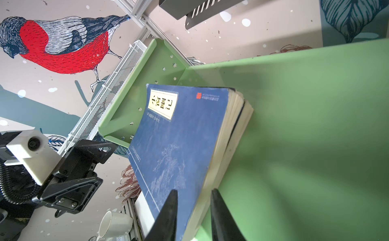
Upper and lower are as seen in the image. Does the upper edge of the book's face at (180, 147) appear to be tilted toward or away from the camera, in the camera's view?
away
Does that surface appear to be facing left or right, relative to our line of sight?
left
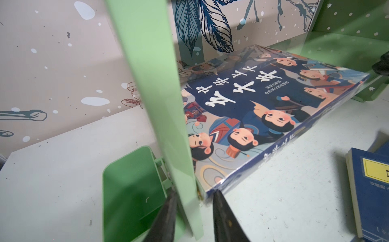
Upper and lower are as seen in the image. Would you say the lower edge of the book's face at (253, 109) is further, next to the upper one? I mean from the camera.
no
